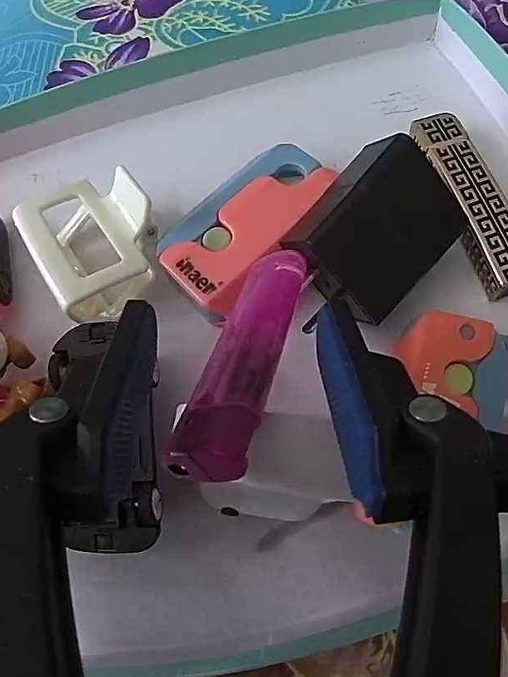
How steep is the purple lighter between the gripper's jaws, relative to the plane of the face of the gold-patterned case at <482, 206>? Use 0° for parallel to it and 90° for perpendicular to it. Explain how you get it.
Ends: lower <198, 482>; upper <284, 247>
Axis, upper to lower (right, down, forward): [-0.24, 0.71, -0.66]
Other normal: [-0.10, -0.30, -0.95]
Result: 26°

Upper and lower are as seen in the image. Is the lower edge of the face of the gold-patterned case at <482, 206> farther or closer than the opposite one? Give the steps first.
Normal (right, down, forward): [-0.10, -0.30, -0.95]
Result: closer

